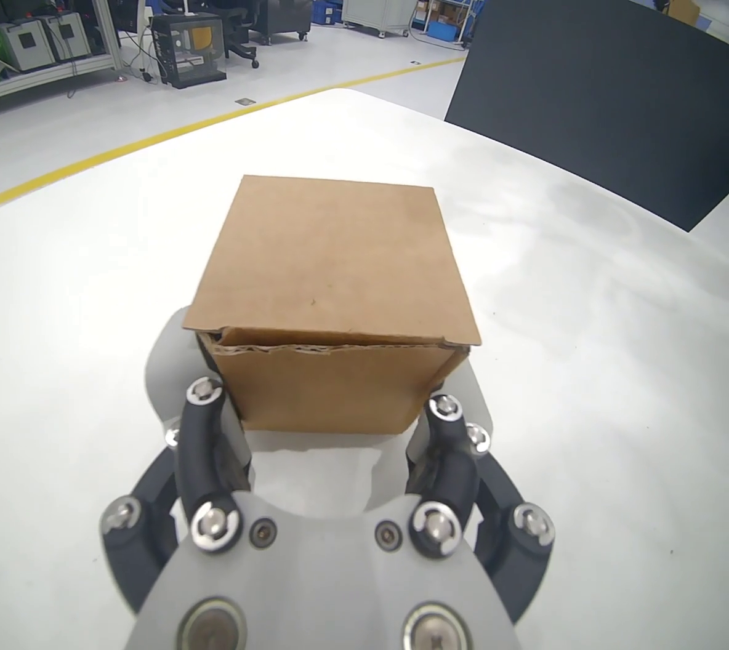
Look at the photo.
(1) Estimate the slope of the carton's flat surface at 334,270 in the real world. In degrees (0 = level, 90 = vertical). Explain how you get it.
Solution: Normal (right, down, forward): [0.14, -0.58, -0.80]
Up: [0.20, -0.58, -0.79]
Result: 4 degrees
